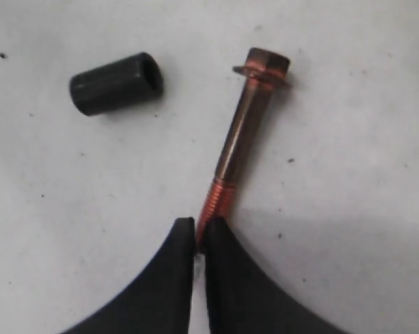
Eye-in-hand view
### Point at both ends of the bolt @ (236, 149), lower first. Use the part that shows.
(201, 244) and (272, 52)

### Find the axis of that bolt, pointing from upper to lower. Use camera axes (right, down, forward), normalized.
(-0.32, 0.91, 0.25)

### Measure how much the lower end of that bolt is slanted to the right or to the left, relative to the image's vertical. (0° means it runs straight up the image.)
20 degrees left

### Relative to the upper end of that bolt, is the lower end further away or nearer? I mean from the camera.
Further away

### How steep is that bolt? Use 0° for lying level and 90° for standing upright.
3 degrees

